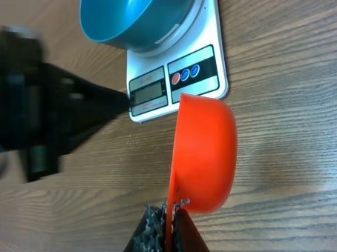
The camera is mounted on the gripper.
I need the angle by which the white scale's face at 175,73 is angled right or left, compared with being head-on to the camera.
38 degrees left.
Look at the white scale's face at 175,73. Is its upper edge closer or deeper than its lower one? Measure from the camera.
Deeper.
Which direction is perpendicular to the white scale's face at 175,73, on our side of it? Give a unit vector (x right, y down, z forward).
x=-0.61, y=-0.09, z=-0.78
